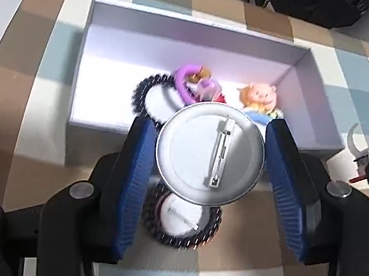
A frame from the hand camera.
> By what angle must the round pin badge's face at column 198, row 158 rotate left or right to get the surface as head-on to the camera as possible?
0°
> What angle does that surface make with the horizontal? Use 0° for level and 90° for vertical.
24°
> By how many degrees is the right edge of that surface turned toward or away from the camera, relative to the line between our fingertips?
away by 1°
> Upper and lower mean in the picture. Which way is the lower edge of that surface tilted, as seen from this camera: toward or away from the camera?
toward
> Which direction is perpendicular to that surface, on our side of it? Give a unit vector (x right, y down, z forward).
x=-0.03, y=-0.24, z=-0.97
